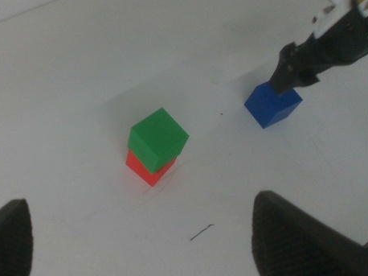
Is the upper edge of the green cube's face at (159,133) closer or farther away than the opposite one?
farther away
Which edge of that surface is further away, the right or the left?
right
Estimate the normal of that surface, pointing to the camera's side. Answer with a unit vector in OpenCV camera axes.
[0.22, -0.40, -0.89]
